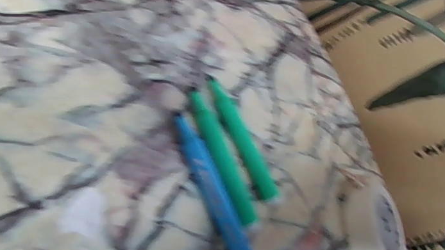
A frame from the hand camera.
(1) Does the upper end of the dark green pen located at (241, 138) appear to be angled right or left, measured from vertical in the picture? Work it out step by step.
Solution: Ends: upper (209, 76); lower (273, 201)
Result: left
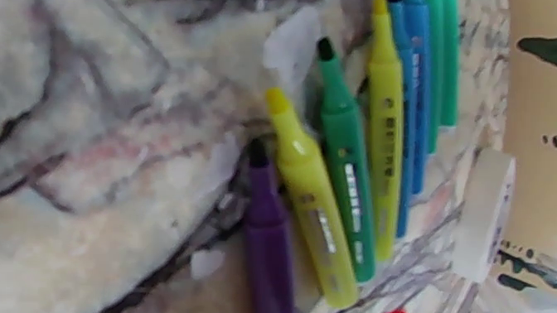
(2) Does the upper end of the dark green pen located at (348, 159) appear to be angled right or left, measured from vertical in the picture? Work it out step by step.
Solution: Ends: upper (320, 39); lower (363, 282)
Result: left
